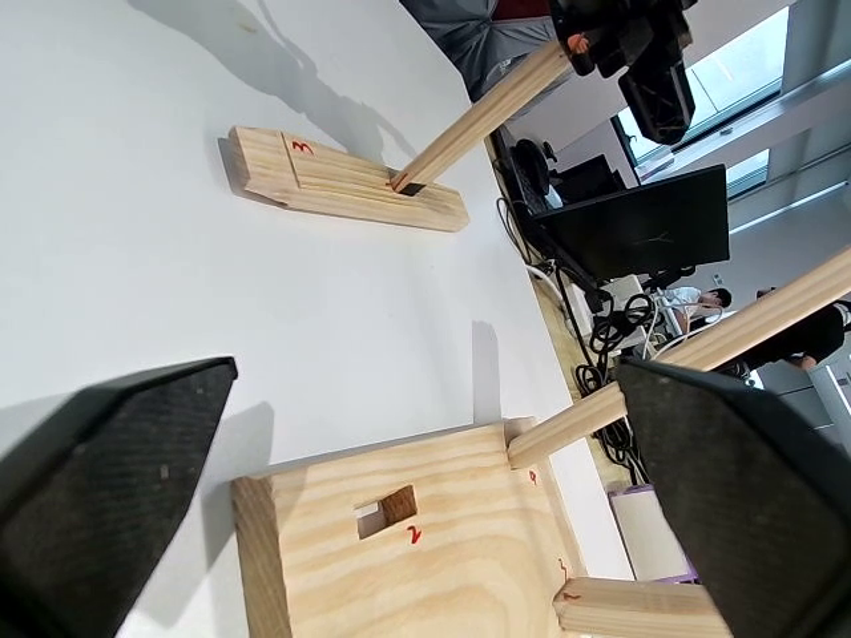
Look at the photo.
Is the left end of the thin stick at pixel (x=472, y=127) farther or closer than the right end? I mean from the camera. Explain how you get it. Ends: left (x=396, y=192); right (x=563, y=50)
Axis, right to left (right, down, forward): [-0.75, 0.45, 0.48]
Result: Farther.
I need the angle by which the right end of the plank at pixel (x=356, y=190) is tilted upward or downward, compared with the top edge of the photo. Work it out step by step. Ends: right (x=468, y=221); left (x=227, y=154)
Result: Down by 16 deg.
